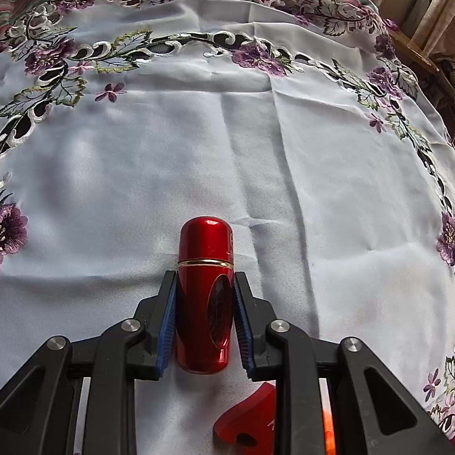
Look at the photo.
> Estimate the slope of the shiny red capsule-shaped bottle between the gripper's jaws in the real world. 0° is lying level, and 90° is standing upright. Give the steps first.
Ends: upper column 209, row 216; lower column 199, row 374
Axis, lower to upper (right, down, forward): [0.03, -0.96, 0.27]
Up: [0.20, -0.34, -0.92]
Result: 5 deg.
